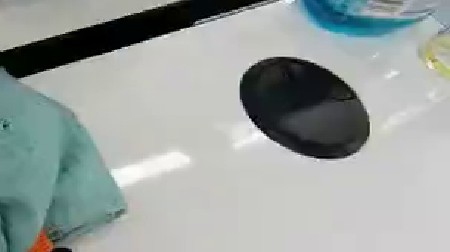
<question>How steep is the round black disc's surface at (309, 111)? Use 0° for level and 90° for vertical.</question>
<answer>1°</answer>
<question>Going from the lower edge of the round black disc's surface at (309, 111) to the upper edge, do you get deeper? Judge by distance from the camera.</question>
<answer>yes</answer>
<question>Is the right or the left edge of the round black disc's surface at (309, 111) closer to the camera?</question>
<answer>left</answer>
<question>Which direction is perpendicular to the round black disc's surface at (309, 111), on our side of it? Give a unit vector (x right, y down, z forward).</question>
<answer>x=0.47, y=-0.53, z=-0.70</answer>
